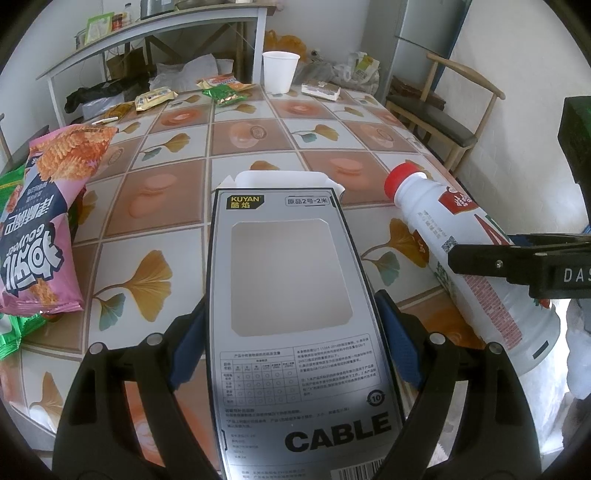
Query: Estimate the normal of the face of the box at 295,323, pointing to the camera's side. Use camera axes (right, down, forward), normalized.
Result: [0.05, -0.60, -0.80]
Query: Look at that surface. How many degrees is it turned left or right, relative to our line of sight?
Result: Right by 3°.
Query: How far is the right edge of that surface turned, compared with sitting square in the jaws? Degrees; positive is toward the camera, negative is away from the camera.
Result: -2
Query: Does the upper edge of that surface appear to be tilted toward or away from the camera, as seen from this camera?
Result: Away.
